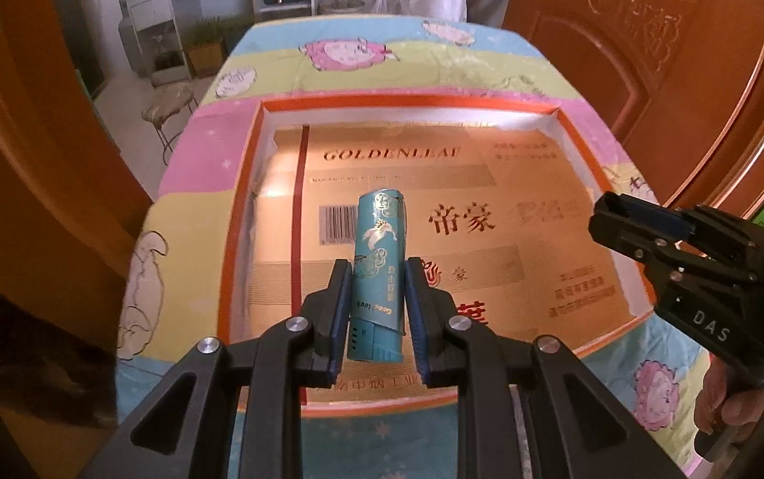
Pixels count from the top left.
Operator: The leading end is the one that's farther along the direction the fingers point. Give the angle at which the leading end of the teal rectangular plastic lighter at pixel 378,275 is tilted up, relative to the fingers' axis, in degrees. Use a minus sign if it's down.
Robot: 41
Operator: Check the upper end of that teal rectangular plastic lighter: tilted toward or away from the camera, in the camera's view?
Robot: Away from the camera.
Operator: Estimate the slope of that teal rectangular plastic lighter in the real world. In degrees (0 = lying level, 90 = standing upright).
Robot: 5°.
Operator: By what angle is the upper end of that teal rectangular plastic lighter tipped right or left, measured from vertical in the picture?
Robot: 2° right.
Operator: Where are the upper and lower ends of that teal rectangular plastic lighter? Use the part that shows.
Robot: 381,189 and 375,361
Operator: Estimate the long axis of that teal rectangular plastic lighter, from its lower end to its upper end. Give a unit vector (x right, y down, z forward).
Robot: (0.03, -0.91, 0.41)
